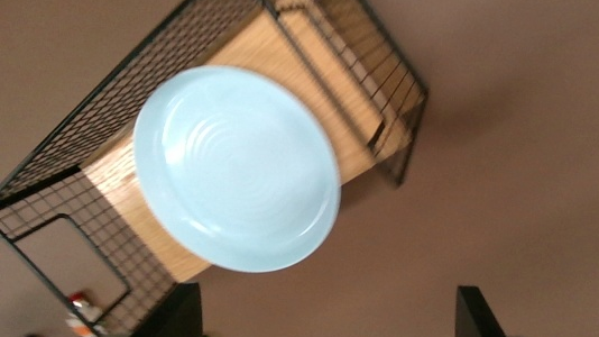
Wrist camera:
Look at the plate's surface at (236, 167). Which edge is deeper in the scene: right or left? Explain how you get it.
Normal (right, down, forward): (-0.32, 0.37, -0.87)
Result: left
